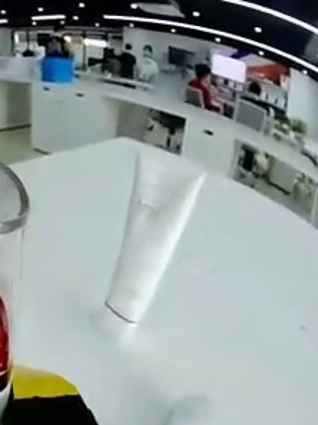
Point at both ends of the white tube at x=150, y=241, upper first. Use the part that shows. x=169, y=161 and x=121, y=319
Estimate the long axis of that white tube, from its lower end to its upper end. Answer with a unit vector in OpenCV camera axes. [0.27, -0.91, -0.31]
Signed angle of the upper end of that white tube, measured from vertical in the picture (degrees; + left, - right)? -17
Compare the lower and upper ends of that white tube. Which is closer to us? Upper.
